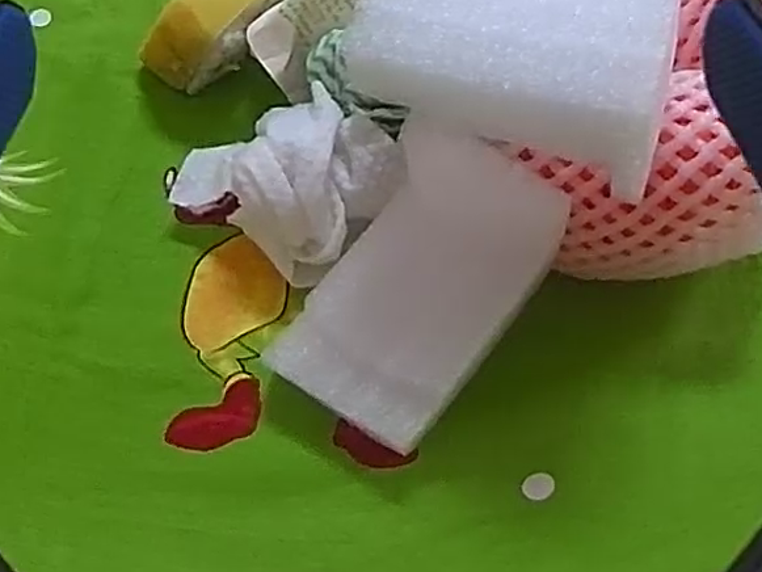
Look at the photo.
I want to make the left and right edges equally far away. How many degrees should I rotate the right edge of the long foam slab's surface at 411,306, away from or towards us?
turn it 3° away from us
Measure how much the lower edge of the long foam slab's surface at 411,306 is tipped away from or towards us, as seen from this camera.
3° towards
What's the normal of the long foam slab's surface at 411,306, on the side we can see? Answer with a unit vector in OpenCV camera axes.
x=-0.09, y=-0.08, z=-0.99
